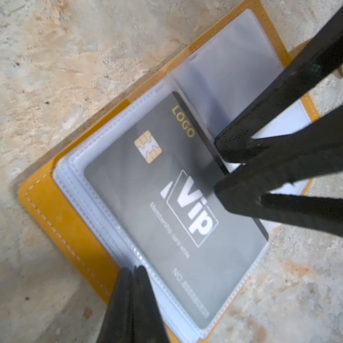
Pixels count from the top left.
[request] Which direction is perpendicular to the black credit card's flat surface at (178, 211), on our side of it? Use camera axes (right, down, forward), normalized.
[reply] x=0.49, y=0.03, z=-0.87
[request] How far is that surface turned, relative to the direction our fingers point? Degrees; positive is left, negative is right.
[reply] -22
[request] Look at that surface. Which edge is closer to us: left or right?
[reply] Left.
